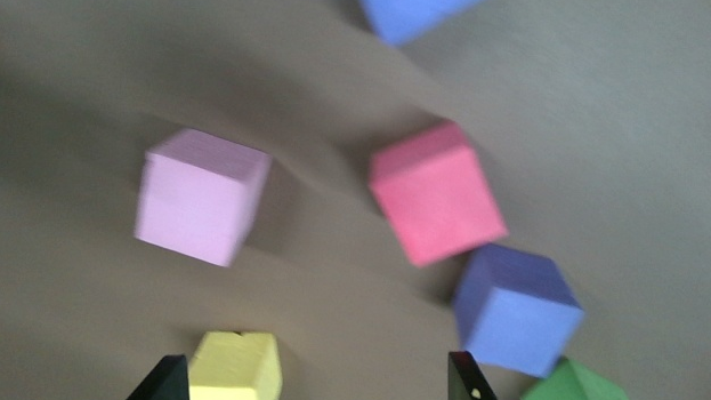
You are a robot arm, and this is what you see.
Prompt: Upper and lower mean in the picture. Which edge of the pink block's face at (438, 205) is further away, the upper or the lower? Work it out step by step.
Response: Normal (right, down, forward): x=-0.10, y=0.41, z=-0.91
Result: Lower.

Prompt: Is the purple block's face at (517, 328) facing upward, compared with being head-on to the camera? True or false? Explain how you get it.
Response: Normal (right, down, forward): x=-0.09, y=0.39, z=-0.92
Result: False.

